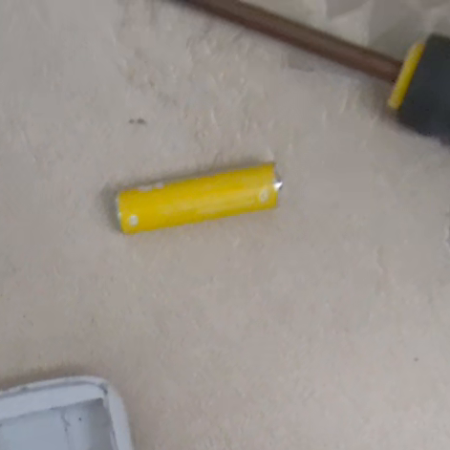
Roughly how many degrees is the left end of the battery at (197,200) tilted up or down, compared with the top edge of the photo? down by 11 deg
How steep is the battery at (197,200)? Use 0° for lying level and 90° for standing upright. 1 deg
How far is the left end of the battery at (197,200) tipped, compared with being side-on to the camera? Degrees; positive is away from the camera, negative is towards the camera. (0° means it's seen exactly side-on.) 0
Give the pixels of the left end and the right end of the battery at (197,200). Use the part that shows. (116,215) and (280,184)
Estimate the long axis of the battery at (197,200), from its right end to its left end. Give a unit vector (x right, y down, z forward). x=-0.99, y=0.15, z=-0.03
